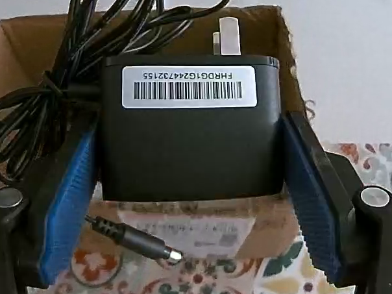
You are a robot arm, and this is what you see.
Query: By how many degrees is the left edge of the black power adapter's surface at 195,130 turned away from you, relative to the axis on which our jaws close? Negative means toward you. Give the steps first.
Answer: Normal (right, down, forward): (0.11, -0.02, -0.99)
Line between the fingertips: (1.00, 0.00, 0.02)
Result: -5
